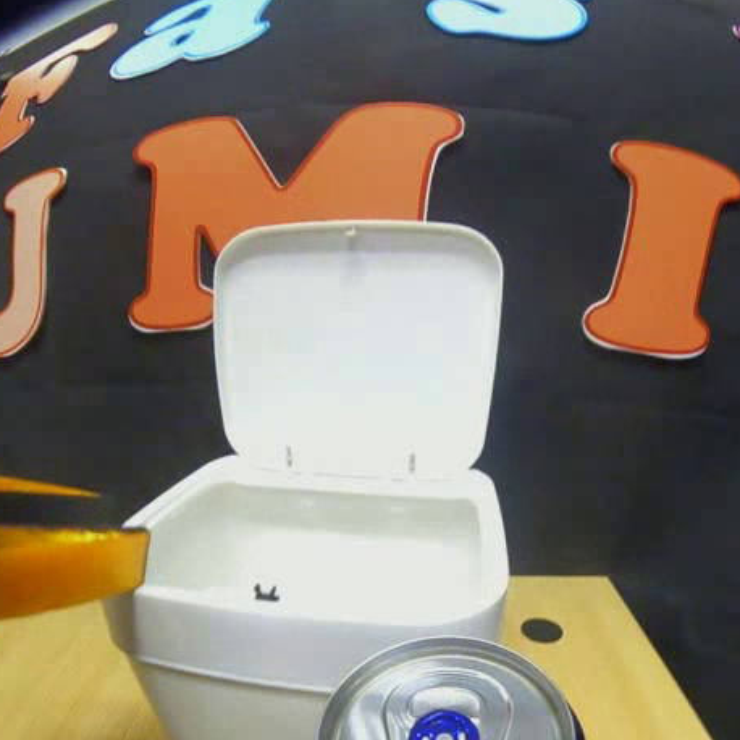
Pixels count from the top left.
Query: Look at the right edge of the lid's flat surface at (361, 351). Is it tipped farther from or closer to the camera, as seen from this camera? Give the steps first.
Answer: Normal (right, down, forward): [-0.22, 0.17, -0.96]
Result: closer
